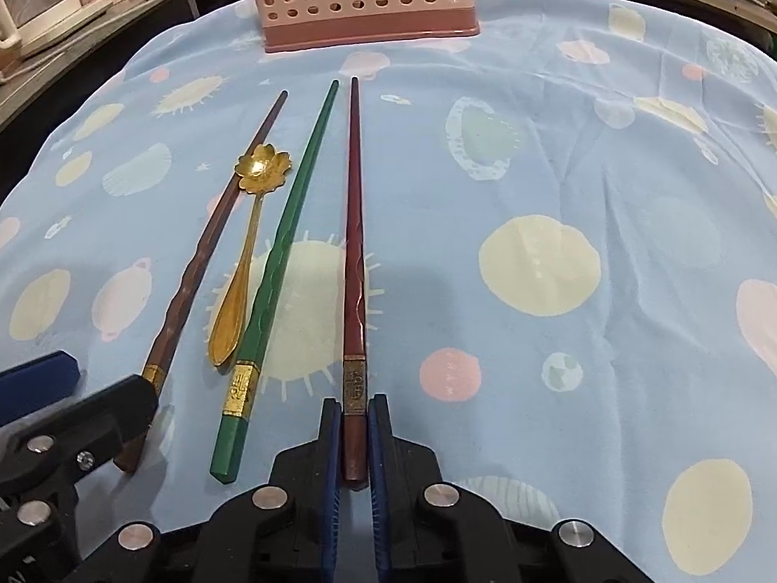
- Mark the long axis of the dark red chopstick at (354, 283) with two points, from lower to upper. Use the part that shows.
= (355, 489) and (354, 78)
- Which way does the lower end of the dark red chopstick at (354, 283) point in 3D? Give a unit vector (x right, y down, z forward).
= x=0.05, y=0.79, z=-0.62
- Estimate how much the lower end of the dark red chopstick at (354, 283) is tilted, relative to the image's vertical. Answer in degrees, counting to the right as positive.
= 0
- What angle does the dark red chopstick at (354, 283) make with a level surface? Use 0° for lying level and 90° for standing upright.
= 1 degree.
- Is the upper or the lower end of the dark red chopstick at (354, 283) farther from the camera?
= Upper.
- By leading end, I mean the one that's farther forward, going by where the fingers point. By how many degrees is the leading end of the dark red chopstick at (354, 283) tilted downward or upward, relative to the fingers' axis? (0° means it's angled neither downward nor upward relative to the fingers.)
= 39 degrees up.
